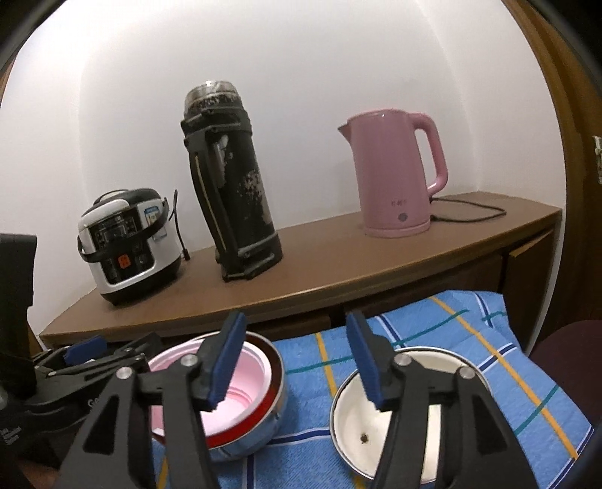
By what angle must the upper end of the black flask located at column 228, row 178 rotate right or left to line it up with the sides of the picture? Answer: turn it 14° right
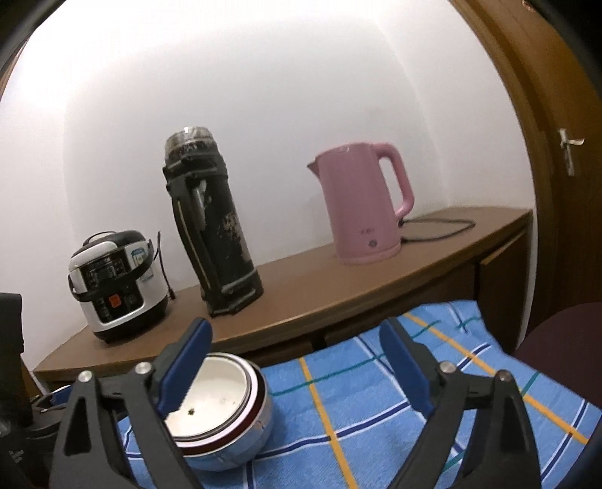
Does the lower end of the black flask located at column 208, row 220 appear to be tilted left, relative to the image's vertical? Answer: no
